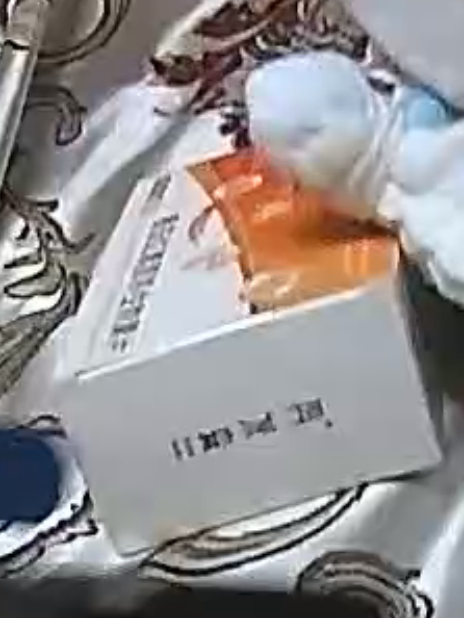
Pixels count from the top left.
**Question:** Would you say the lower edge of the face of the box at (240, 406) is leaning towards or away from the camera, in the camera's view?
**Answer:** Away.

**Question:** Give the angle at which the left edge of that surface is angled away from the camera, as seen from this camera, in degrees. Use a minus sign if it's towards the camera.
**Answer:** 6

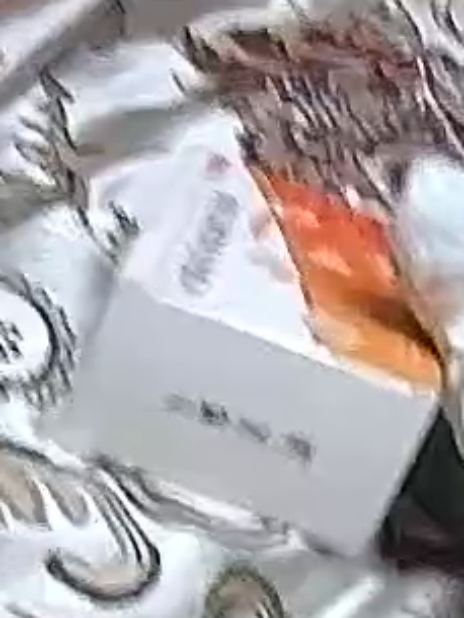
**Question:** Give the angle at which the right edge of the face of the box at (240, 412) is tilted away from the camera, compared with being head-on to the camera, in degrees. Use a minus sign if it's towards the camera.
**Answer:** -4

